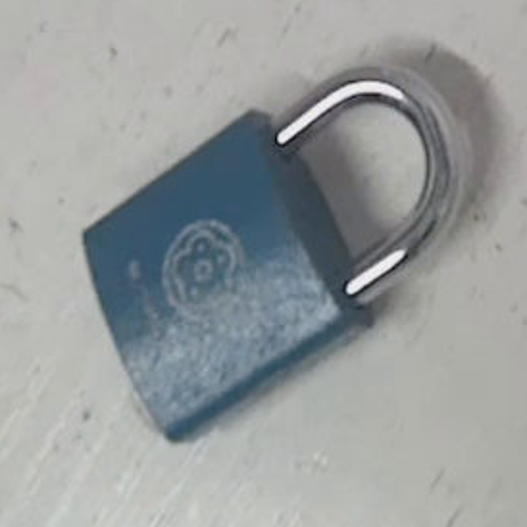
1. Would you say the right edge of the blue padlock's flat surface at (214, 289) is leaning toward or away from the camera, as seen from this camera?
toward the camera
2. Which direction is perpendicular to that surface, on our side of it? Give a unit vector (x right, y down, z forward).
[-0.45, -0.08, -0.89]
